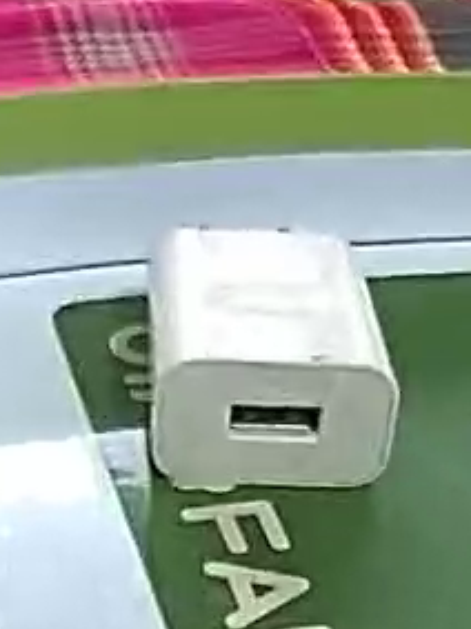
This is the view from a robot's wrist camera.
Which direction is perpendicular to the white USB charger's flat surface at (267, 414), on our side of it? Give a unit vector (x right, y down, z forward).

x=0.08, y=0.38, z=-0.92

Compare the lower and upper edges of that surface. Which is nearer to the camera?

Upper

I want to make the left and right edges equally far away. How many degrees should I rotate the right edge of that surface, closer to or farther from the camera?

Turn it 6 deg closer to the camera

